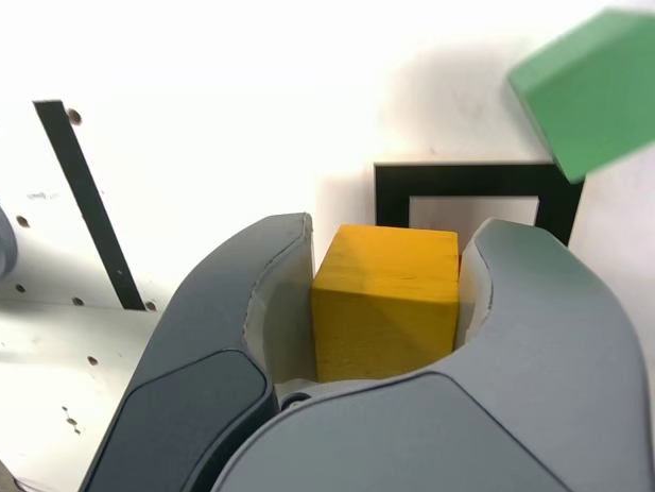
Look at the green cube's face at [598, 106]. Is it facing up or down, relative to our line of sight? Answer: Down.
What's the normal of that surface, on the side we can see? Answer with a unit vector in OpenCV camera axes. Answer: x=-0.22, y=0.50, z=-0.84
